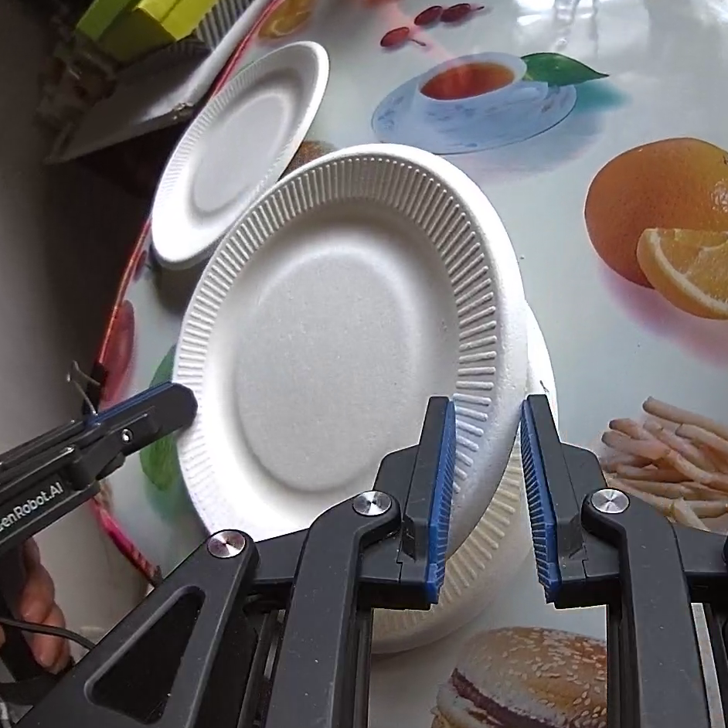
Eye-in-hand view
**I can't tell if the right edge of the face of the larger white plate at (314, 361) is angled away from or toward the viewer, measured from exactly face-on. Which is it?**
toward the viewer

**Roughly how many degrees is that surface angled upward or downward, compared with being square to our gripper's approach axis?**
upward by 36°

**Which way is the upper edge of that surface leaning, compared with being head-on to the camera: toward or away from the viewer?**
away from the viewer

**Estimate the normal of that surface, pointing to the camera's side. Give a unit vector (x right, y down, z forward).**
(-0.62, -0.20, -0.76)

